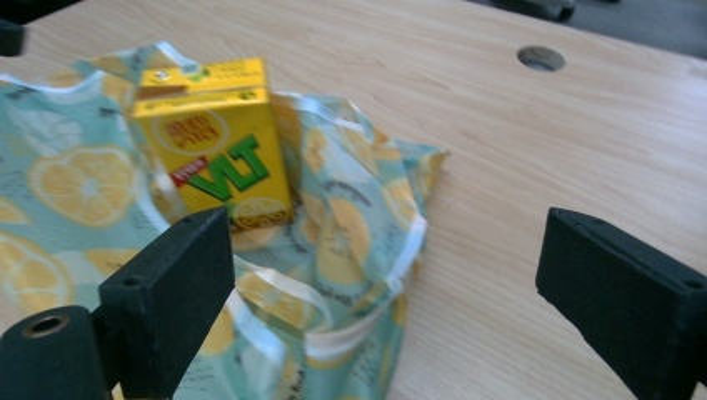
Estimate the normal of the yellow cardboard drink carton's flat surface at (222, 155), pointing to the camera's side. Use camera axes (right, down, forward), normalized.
x=0.17, y=0.72, z=-0.67

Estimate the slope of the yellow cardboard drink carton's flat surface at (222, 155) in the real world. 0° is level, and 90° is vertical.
85°

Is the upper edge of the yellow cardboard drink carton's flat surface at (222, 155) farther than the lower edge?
nope

